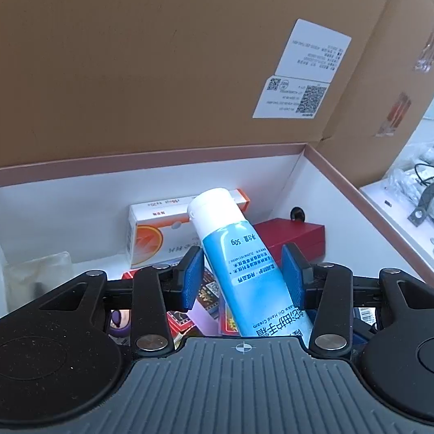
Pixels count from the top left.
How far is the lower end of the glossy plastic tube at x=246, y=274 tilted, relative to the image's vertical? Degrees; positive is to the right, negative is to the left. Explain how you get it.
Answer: Ends: lower x=291, y=353; upper x=203, y=192
Result: 29
